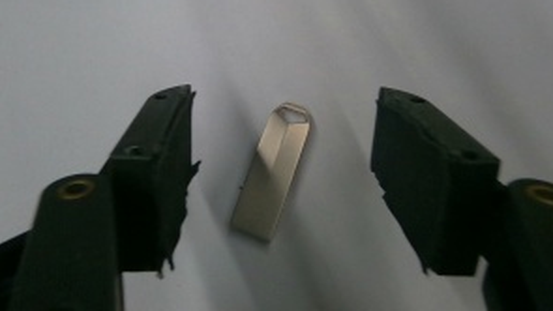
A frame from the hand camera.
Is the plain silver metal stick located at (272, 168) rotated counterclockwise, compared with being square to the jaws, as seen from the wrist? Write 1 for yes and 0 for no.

0

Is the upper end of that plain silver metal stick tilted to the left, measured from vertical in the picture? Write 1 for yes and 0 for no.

0

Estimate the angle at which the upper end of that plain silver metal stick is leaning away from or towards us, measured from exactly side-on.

12° away

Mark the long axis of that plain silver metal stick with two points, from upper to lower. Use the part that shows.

(295, 104) and (247, 235)

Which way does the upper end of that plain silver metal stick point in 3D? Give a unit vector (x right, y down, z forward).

x=0.34, y=-0.91, z=0.24

